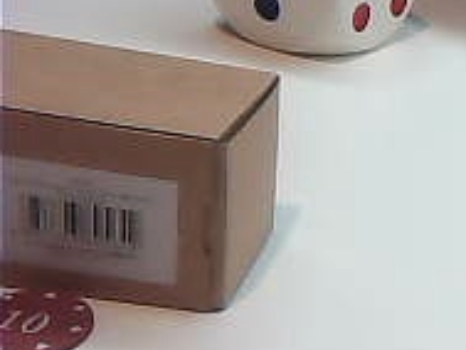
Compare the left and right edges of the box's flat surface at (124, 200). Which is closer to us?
the right edge
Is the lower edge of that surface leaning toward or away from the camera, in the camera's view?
away from the camera
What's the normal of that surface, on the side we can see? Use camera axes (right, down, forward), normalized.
(-0.32, 0.40, -0.86)
